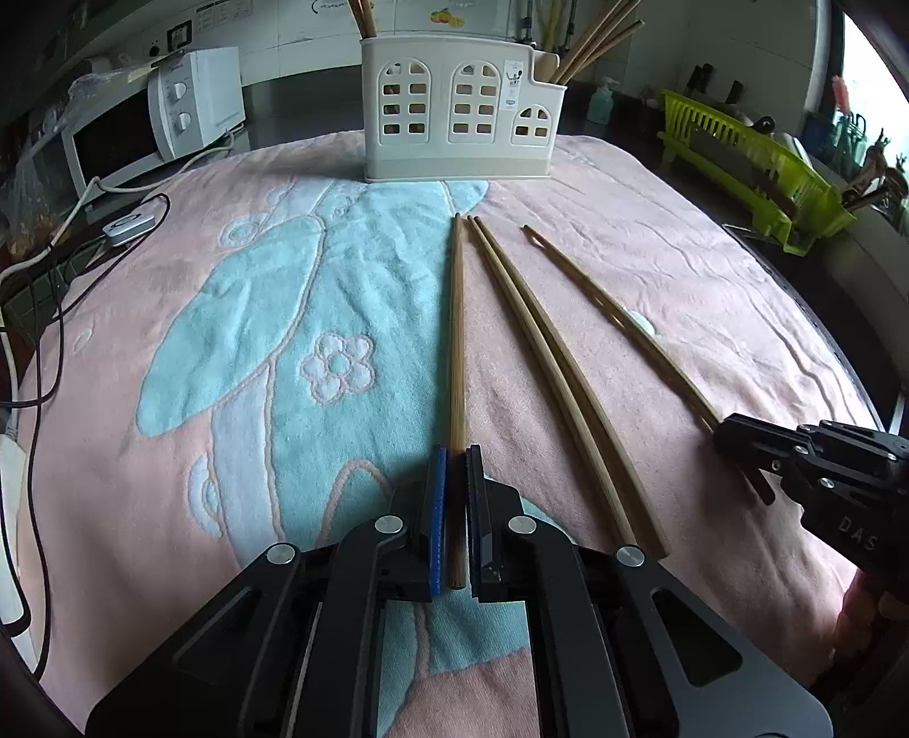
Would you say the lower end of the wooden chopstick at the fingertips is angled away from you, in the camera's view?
no

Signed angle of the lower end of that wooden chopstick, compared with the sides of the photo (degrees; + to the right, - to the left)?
0

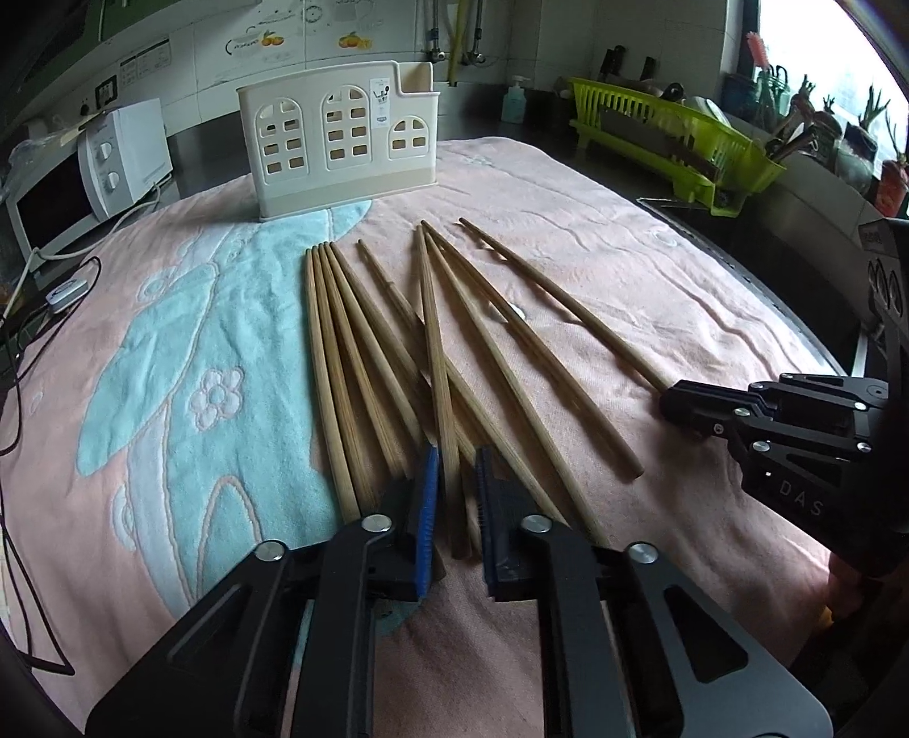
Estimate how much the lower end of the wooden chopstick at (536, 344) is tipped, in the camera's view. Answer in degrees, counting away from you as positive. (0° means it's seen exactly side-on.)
-38

